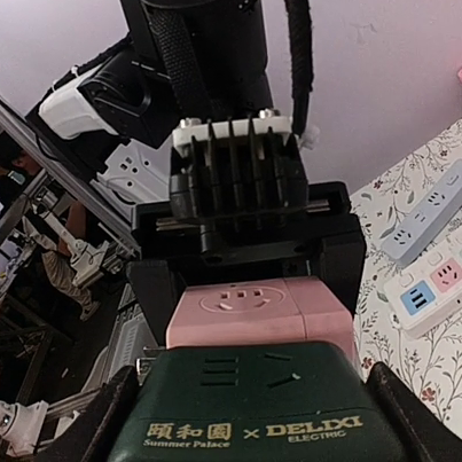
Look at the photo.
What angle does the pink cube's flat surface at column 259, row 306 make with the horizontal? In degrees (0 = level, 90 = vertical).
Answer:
44°.
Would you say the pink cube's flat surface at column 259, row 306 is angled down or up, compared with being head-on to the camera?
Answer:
Up.
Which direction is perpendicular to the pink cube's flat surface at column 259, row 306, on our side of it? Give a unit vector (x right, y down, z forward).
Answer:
[-0.07, -0.98, -0.18]
